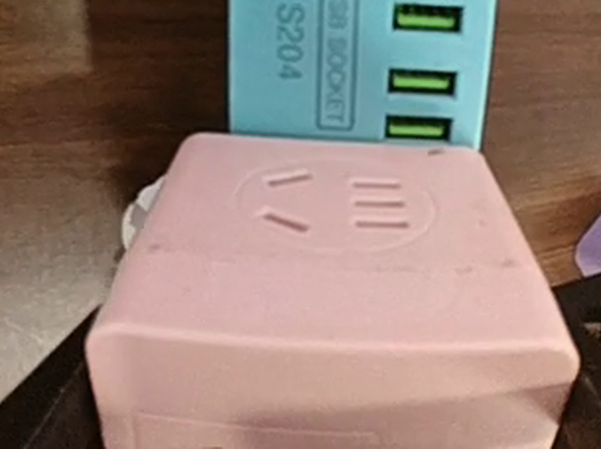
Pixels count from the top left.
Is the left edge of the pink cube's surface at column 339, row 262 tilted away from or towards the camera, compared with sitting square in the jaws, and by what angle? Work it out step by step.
Normal (right, down, forward): (0.05, -0.85, -0.52)
Line between the fingertips: (1.00, 0.01, -0.03)
Result: towards by 3 degrees

